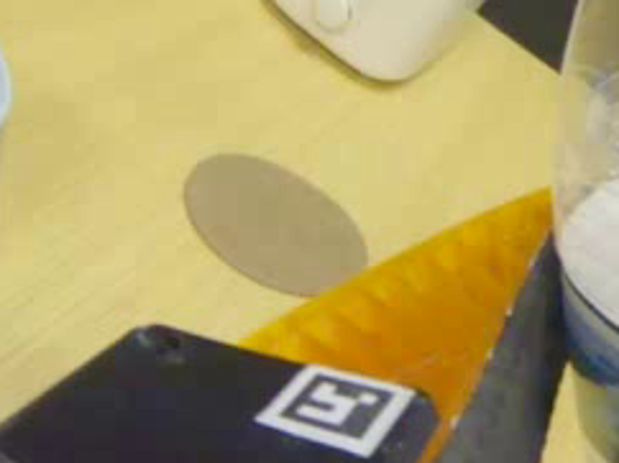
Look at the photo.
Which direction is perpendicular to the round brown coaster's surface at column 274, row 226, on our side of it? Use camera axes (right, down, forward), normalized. (0.43, -0.59, -0.69)
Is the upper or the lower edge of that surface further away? the upper edge
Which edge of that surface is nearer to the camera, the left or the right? the left edge
